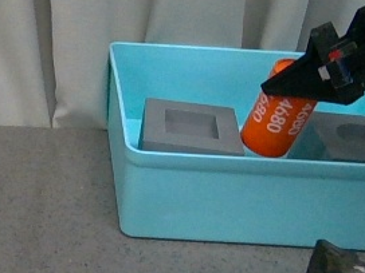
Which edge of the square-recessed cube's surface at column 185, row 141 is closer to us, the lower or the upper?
The lower edge.
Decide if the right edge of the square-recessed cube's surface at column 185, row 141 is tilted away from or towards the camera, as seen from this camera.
Away from the camera.
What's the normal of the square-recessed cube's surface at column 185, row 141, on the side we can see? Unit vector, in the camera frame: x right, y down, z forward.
x=0.19, y=-0.85, z=-0.48
